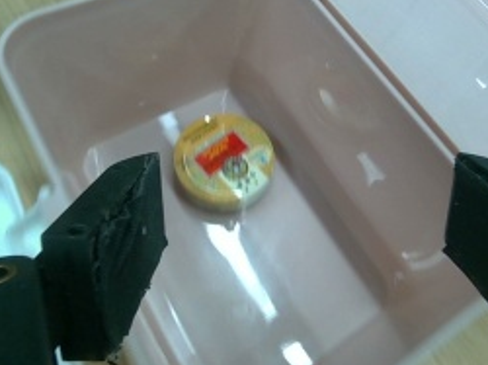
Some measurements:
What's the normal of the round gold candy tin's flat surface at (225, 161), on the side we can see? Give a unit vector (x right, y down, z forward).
x=0.09, y=-0.33, z=-0.94

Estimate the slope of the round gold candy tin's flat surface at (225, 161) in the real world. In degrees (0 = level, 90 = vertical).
4 degrees

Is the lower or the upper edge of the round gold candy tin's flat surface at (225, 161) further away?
the upper edge

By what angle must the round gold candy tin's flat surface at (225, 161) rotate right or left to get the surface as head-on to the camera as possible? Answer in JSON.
{"turn": "left", "degrees": 3}

